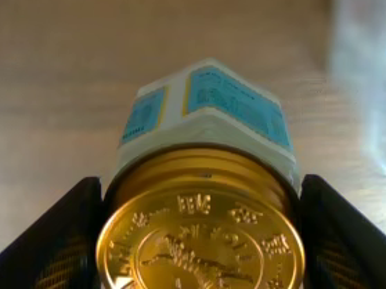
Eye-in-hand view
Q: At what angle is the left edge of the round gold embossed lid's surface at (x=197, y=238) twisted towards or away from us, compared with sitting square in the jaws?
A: 0 degrees
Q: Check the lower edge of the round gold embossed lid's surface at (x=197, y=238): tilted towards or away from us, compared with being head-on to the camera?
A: away from us
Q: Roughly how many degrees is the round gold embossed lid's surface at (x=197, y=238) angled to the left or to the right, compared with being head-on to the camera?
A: to the left by 1 degree
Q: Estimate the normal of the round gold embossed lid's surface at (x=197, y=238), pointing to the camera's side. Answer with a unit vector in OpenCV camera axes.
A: [-0.02, 0.40, -0.92]
